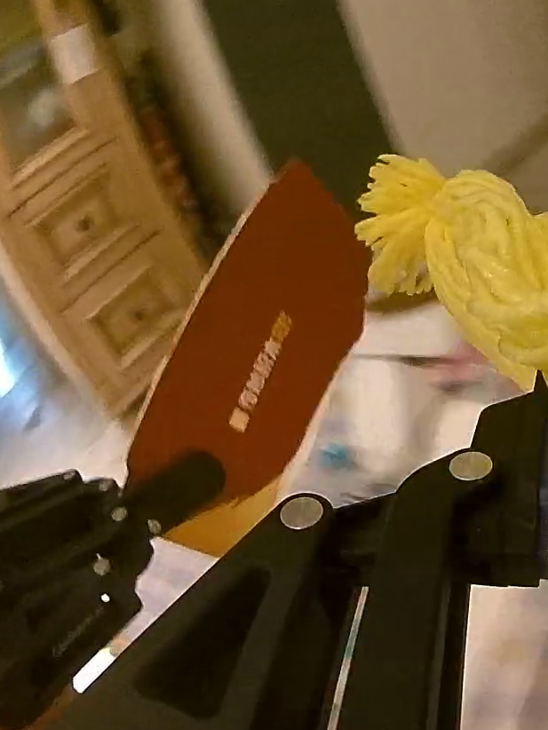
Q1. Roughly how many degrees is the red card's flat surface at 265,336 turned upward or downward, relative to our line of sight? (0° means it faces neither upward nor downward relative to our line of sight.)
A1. Down by 6 deg

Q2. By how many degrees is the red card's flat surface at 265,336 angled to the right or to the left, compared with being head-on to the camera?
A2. Right by 25 deg

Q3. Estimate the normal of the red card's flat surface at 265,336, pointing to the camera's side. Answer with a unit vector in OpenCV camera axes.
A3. x=0.44, y=0.14, z=-0.89

